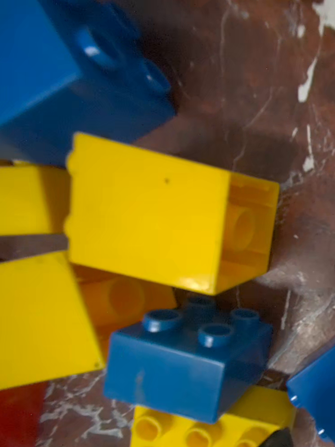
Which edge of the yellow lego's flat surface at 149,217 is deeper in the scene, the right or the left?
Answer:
left
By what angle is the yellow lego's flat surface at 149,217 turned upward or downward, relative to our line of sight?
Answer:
down by 2°
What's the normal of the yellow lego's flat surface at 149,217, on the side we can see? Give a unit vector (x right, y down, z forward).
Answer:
[-0.61, 0.03, -0.79]
